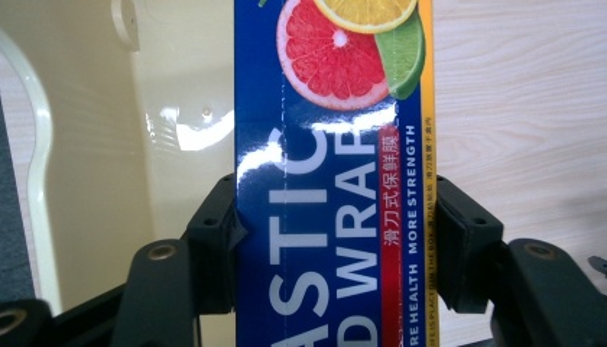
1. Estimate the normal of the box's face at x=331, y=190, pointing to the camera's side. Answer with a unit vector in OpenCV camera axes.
(0.04, -0.04, -1.00)
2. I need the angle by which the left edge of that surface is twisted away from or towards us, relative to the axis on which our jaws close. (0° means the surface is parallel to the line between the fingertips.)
Towards by 2 degrees
